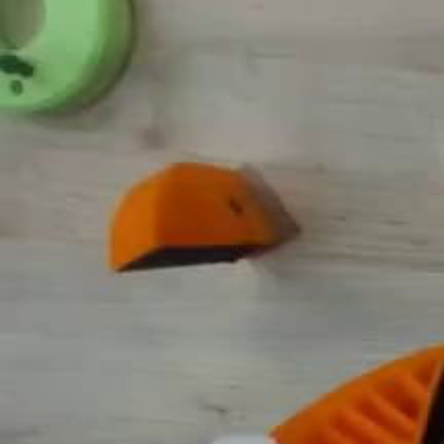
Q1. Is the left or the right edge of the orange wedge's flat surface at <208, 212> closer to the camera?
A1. The left edge.

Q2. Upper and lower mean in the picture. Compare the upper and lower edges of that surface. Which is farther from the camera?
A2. The upper edge.

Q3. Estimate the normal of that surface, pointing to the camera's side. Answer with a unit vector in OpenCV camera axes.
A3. (0.74, -0.49, -0.46)

